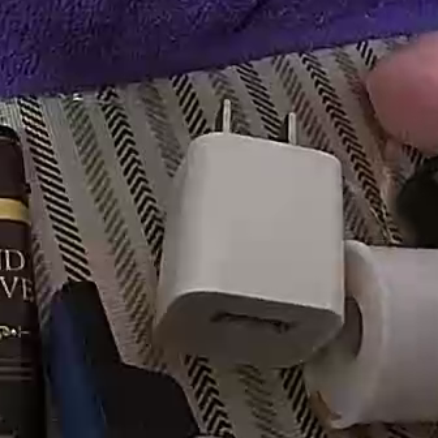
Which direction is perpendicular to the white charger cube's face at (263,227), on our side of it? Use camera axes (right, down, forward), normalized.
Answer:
[0.24, -0.46, -0.86]
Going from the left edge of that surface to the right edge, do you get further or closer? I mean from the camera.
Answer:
further
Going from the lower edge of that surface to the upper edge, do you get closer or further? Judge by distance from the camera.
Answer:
further
